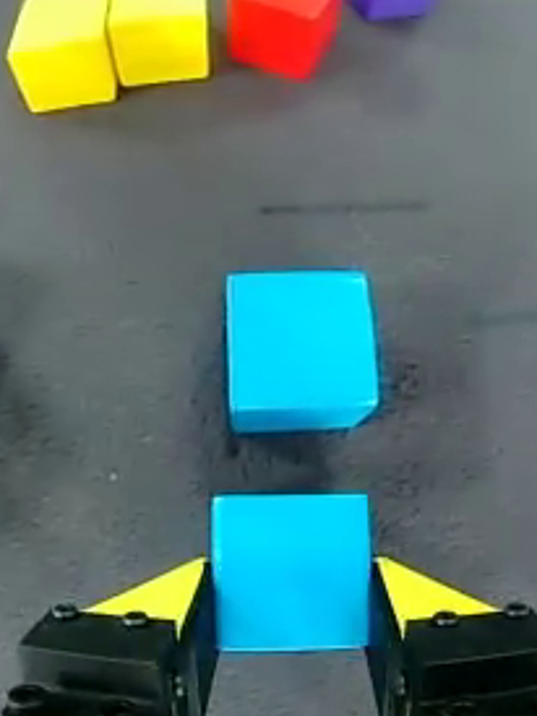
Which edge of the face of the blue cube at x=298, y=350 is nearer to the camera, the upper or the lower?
lower
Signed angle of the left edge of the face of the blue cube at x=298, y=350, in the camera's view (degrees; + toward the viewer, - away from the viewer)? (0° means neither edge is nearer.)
5
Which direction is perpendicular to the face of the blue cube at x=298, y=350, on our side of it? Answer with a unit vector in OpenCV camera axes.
x=0.03, y=-0.26, z=-0.97
